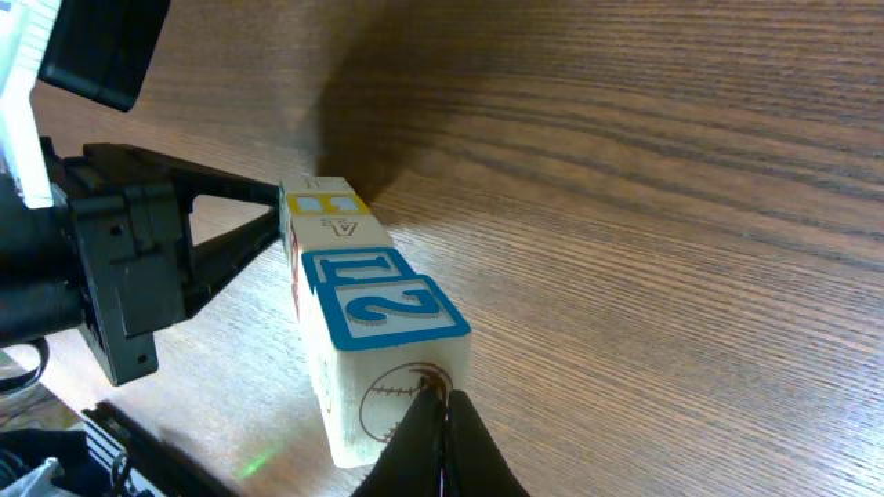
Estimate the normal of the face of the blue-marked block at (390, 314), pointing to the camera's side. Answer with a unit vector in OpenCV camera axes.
x=0.06, y=-0.93, z=-0.37
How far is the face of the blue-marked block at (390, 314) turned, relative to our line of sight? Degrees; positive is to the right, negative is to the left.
1
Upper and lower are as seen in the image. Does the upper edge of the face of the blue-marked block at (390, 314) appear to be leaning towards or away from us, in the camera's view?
Away.
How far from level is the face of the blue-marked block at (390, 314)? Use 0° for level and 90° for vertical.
88 degrees.
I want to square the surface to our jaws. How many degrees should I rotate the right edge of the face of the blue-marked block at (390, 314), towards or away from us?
Turn it 3 degrees towards us.
